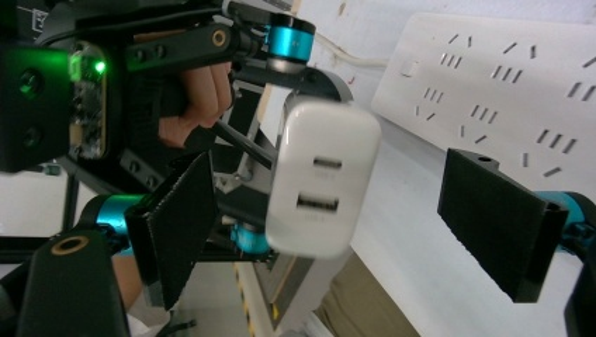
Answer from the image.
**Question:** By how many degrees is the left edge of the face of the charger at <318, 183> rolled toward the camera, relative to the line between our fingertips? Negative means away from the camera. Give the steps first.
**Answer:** Normal (right, down, forward): [-0.01, 0.39, -0.92]
Line between the fingertips: [1.00, 0.01, 0.01]
Result: -1

